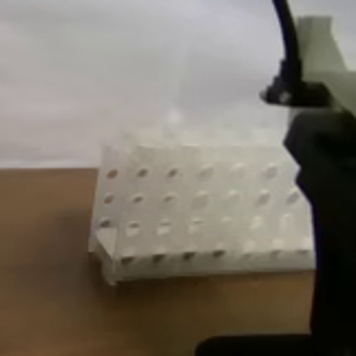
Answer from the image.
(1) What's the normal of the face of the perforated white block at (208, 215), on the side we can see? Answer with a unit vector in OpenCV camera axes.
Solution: (0.42, 0.37, -0.83)
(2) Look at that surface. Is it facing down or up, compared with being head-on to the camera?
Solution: down
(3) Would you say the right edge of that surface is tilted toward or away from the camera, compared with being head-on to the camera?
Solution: away from the camera
